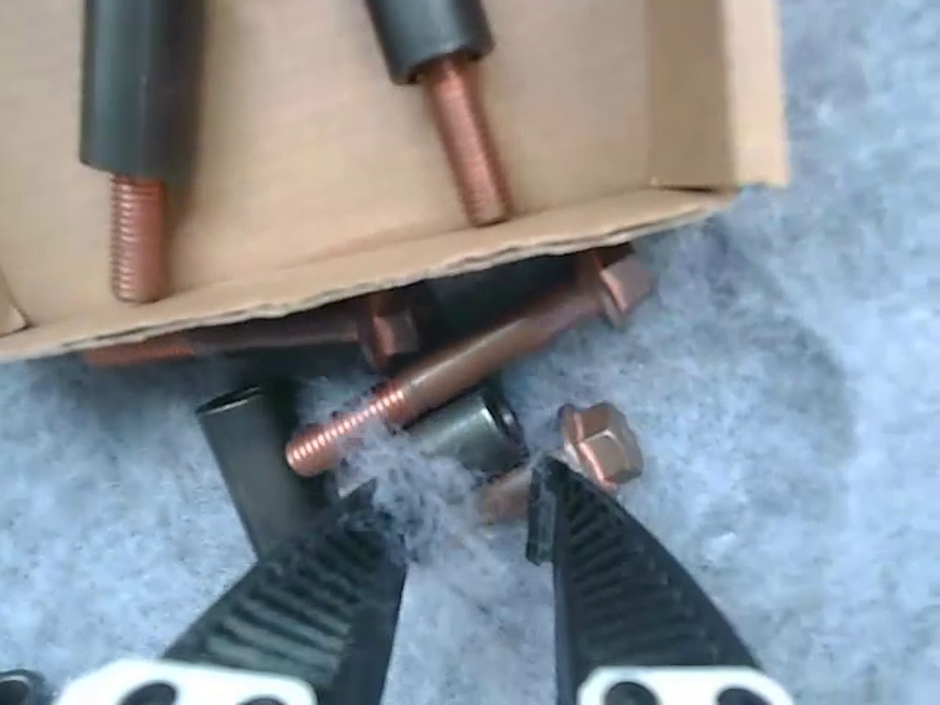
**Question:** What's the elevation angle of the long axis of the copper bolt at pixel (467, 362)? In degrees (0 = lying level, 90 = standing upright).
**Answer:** 0°

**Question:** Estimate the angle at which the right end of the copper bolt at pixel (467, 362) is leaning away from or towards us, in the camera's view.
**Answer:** towards us by 19°

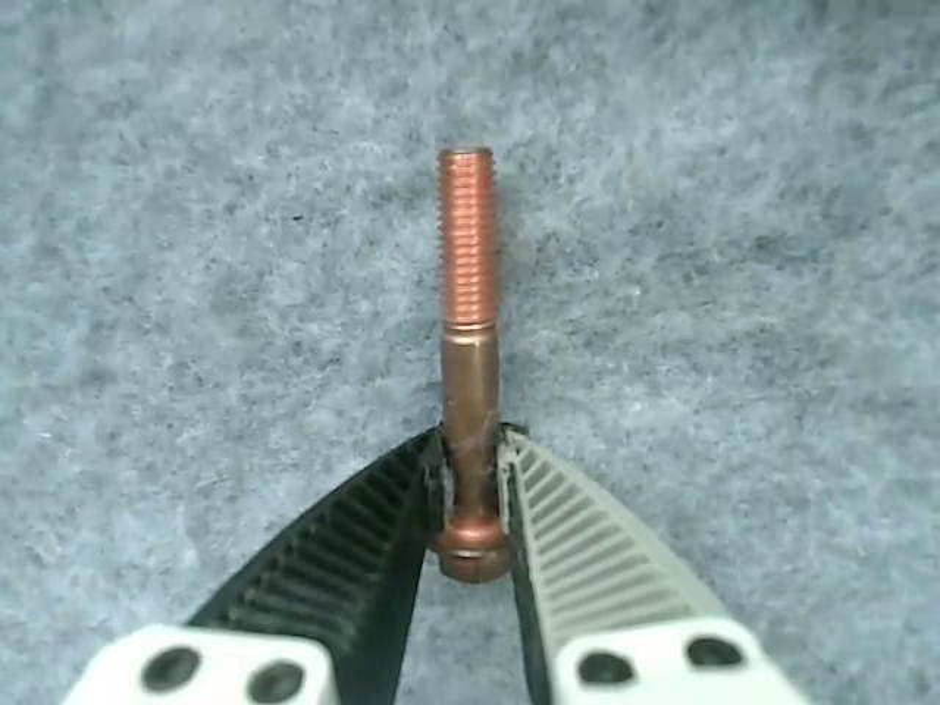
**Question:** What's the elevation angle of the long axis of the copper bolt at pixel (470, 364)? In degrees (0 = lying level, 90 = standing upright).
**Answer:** 1°

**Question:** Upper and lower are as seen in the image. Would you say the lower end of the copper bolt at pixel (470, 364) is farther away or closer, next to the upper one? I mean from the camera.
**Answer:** farther away

